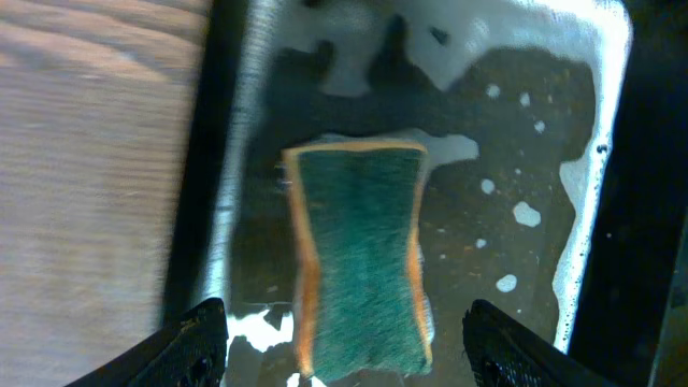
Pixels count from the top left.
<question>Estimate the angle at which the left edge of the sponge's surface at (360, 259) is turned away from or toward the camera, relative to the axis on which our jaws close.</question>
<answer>Toward by 3°.</answer>
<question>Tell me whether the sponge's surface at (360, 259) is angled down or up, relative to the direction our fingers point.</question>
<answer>Up.</answer>
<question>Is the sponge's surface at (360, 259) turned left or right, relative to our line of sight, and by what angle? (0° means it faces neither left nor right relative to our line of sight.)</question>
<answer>Right by 6°.</answer>
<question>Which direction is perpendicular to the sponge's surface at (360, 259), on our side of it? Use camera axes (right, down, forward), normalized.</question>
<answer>x=0.05, y=0.05, z=-1.00</answer>
